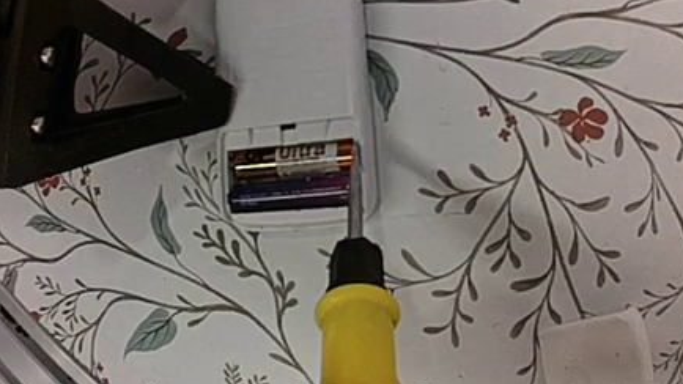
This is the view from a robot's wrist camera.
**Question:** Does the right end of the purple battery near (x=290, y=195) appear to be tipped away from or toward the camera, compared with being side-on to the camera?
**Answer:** Toward

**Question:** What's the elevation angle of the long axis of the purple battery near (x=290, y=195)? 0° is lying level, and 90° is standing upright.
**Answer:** 3°

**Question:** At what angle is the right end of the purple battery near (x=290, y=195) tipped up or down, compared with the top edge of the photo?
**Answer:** Up by 5°

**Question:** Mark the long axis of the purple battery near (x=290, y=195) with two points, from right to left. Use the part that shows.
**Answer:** (x=351, y=189) and (x=228, y=200)

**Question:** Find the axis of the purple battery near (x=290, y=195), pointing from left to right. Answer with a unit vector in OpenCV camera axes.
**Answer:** (0.96, -0.09, -0.26)

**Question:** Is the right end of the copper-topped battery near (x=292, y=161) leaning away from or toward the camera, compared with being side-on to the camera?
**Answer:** Toward

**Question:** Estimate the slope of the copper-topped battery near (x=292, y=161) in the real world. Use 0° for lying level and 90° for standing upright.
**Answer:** 2°

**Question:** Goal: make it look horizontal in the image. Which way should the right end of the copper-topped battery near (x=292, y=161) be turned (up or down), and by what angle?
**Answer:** Turn it down by 6°

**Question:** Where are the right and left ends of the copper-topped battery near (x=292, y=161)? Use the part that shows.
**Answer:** (x=354, y=154) and (x=231, y=167)

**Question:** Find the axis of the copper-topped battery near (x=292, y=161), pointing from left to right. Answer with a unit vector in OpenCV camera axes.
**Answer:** (0.96, -0.09, -0.27)

